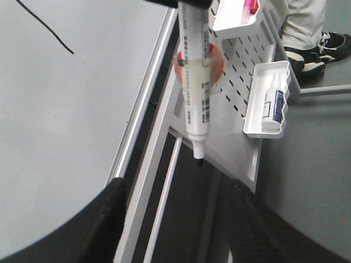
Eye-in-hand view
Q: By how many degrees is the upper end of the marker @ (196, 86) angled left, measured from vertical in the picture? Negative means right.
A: 2
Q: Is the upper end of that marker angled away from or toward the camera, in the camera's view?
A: toward
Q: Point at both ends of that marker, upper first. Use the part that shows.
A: (193, 0) and (199, 164)
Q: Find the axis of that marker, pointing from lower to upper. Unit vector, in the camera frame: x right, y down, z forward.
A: x=-0.07, y=-0.85, z=-0.52
